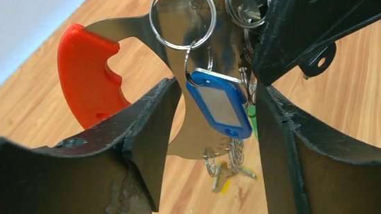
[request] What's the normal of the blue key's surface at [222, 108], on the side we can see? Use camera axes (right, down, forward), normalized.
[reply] [-0.25, 0.80, -0.54]
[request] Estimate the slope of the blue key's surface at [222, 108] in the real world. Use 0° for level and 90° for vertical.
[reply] 84 degrees
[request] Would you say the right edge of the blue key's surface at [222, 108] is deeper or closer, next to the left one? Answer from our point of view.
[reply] Closer
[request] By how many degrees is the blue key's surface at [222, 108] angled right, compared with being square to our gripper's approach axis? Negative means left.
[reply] -11
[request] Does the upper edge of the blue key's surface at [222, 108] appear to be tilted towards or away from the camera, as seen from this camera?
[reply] Towards
